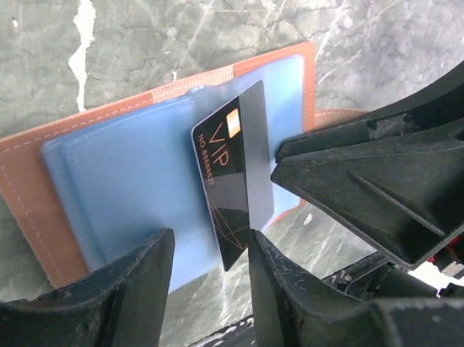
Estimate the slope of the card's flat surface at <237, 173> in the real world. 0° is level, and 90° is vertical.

11°

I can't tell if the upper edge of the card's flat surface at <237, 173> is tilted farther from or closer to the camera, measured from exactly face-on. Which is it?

closer

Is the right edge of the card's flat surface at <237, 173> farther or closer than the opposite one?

farther

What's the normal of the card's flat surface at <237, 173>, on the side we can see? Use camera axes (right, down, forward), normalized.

x=0.79, y=0.24, z=-0.56

